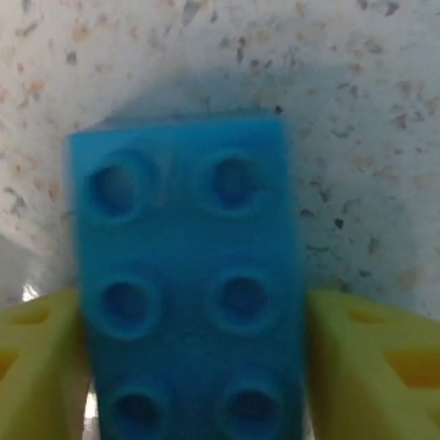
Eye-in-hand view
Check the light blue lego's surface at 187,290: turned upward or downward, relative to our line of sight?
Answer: Down
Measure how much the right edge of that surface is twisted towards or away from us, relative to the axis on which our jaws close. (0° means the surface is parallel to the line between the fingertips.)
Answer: Towards by 5 degrees
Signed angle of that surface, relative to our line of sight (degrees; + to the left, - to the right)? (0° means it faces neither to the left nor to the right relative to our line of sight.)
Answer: 6
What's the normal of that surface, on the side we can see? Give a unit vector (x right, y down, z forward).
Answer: x=-0.03, y=0.28, z=-0.96
